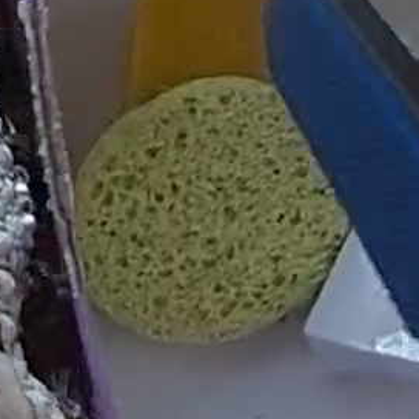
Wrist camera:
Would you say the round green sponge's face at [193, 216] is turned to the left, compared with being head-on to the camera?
No
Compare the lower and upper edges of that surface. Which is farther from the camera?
Lower
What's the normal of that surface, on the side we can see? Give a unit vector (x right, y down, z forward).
(0.22, 0.25, -0.94)
